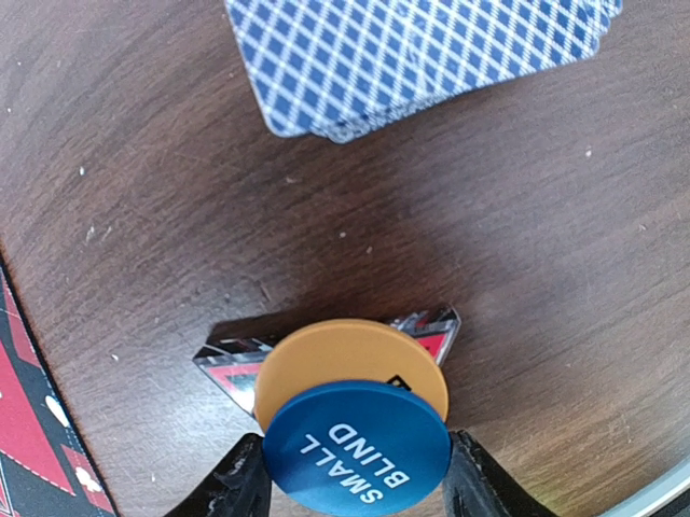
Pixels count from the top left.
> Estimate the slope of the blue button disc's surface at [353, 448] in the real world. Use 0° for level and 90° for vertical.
3°
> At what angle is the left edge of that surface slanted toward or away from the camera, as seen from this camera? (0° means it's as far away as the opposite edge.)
1° away
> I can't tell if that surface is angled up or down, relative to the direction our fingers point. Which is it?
Up
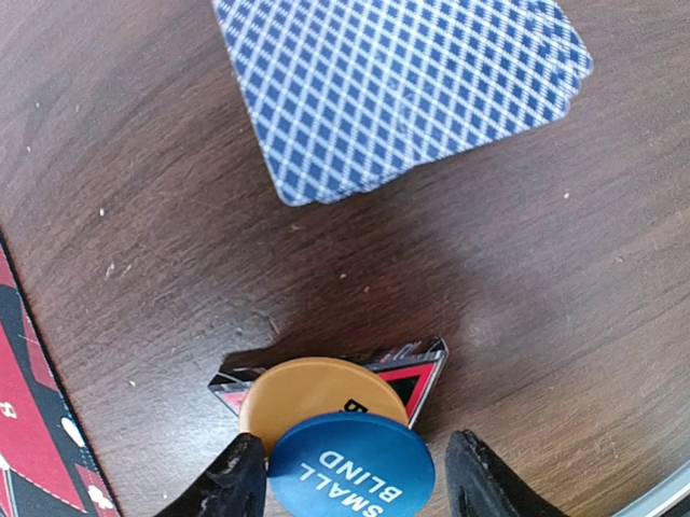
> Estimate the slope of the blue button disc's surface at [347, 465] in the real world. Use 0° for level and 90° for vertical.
7°
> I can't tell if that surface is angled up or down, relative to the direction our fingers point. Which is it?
Up
